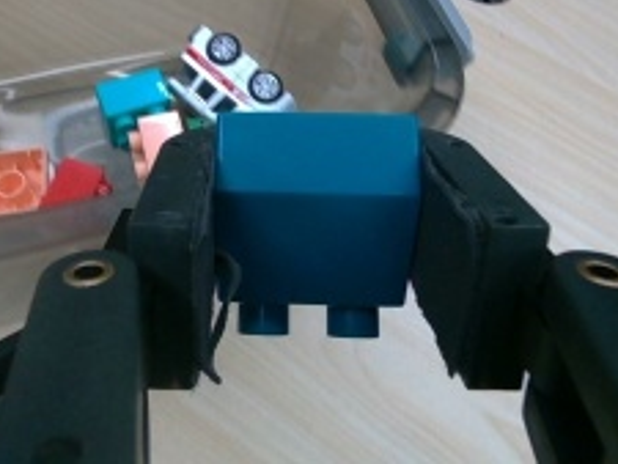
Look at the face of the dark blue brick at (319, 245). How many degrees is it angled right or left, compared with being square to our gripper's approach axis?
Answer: 2° left
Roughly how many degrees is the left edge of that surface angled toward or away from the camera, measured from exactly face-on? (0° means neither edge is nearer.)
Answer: 4° toward
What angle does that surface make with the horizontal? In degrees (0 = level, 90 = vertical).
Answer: 49°
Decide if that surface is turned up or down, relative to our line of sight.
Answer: down
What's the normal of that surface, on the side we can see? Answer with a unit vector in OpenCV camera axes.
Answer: (0.04, 0.45, -0.89)
